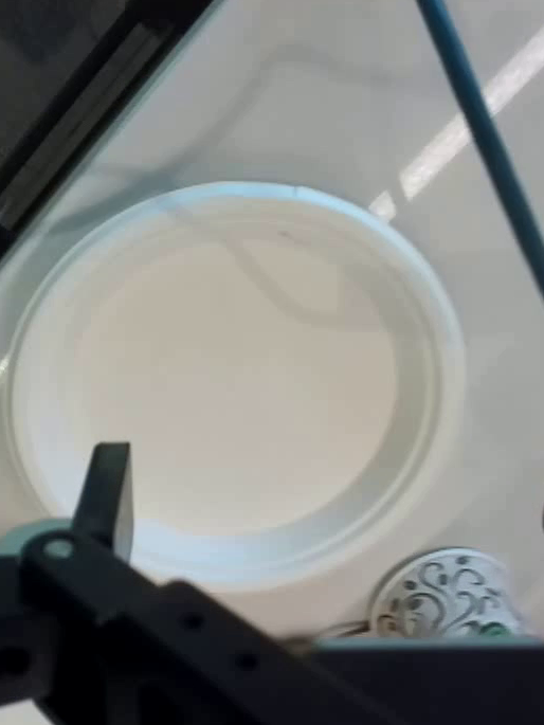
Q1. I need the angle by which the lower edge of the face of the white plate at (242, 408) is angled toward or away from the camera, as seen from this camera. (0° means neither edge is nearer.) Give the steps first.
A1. Normal (right, down, forward): [0.17, 0.41, -0.90]
Result: 28 degrees away from the camera

